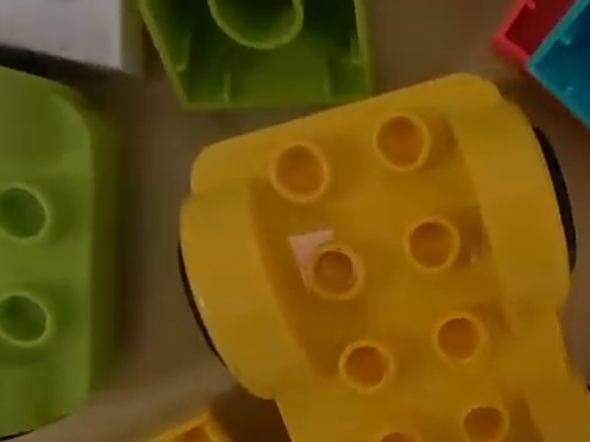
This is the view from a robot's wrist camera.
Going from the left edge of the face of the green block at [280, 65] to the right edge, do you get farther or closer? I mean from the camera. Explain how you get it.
Normal (right, down, forward): [-0.21, 0.17, -0.96]
Result: Closer.
